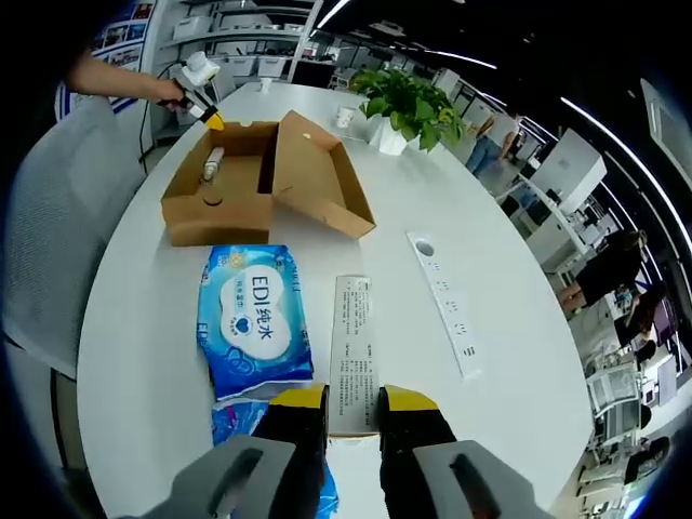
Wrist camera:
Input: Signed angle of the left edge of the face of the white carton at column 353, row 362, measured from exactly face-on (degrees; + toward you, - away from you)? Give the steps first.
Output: Normal (right, down, forward): x=0.03, y=-0.78, z=-0.62
Result: 3
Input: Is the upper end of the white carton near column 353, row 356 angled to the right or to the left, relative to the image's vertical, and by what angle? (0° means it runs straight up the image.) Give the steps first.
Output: Ends: upper column 351, row 276; lower column 355, row 436
Result: To the left by 1°
